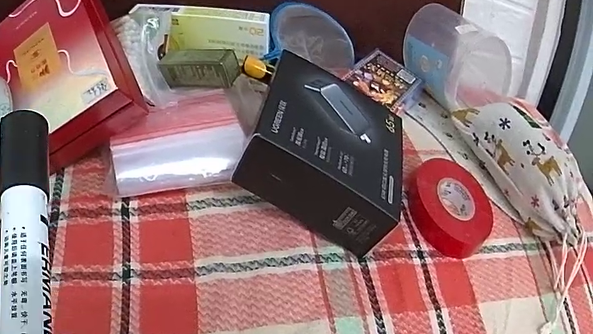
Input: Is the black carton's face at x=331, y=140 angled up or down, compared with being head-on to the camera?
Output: Up.
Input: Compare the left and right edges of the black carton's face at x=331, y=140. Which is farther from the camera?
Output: Right.
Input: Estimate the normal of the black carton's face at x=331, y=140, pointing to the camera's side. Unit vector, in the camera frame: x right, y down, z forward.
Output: [0.43, -0.60, -0.67]
